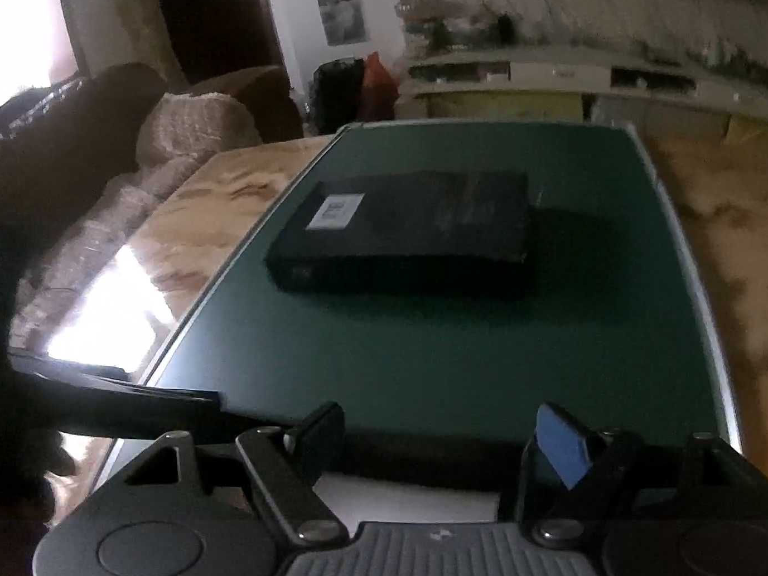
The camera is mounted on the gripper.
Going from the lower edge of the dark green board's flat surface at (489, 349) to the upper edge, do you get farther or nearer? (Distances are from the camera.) Farther
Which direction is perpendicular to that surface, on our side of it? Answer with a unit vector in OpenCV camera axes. x=-0.21, y=-0.72, z=-0.66
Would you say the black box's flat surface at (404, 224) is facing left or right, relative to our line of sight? Left
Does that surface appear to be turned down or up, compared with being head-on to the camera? Up
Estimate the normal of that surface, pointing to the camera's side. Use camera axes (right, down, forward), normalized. x=-0.21, y=-0.72, z=-0.66
